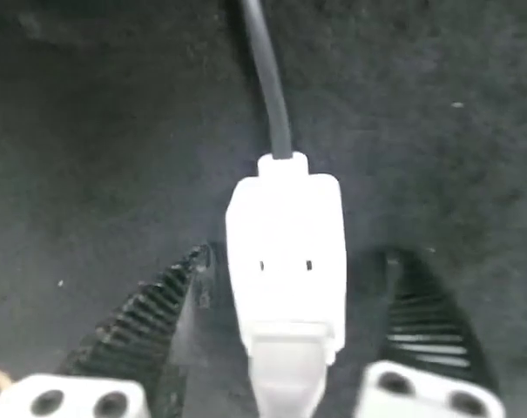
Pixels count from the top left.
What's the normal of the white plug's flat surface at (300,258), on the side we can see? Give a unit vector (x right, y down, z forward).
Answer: [0.09, 0.09, -0.99]
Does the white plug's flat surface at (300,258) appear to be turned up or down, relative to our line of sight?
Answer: Down.
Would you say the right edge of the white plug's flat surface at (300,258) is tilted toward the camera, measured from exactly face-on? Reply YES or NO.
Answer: NO
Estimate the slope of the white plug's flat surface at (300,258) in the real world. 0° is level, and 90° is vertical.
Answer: 26 degrees.
